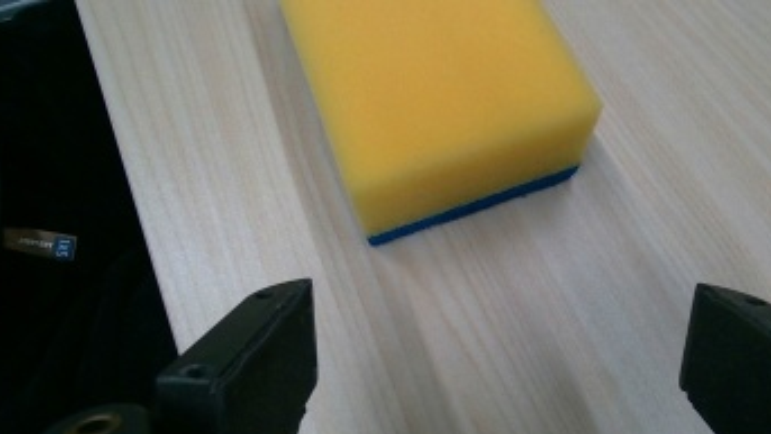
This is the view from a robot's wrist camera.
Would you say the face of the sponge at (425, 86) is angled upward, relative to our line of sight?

yes

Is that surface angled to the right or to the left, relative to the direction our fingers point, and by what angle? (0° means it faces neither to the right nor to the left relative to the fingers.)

left by 1 degree

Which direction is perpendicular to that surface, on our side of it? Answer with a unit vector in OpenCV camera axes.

x=-0.13, y=-0.42, z=-0.90

